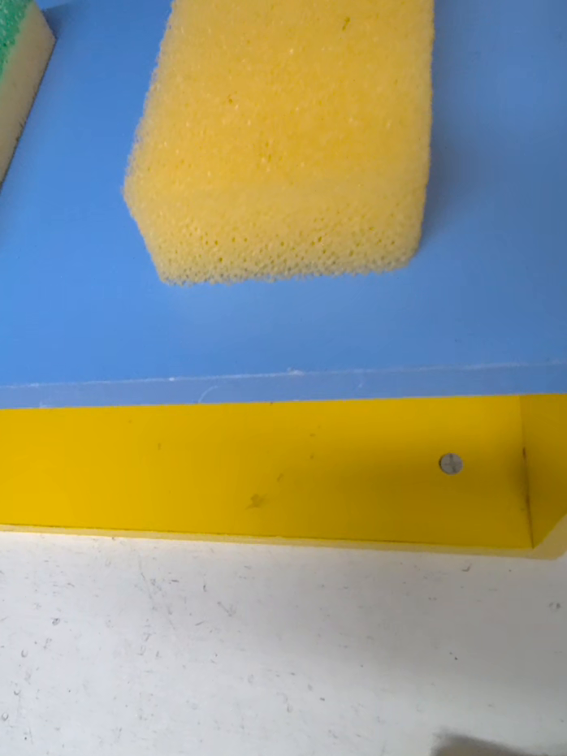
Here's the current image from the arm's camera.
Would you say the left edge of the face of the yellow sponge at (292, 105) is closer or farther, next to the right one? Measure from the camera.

Farther

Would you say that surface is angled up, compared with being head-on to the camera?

Yes

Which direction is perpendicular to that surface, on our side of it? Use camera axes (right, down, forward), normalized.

x=-0.15, y=-0.50, z=-0.85

